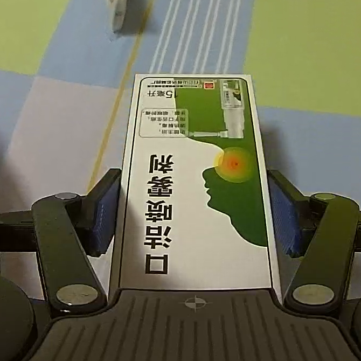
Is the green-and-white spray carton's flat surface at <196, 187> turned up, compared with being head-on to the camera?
yes
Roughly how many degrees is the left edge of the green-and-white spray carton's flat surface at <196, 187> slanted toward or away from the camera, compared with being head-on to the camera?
toward the camera by 2 deg
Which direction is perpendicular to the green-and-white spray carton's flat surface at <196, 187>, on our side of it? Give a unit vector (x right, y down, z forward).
x=-0.01, y=-0.56, z=-0.83
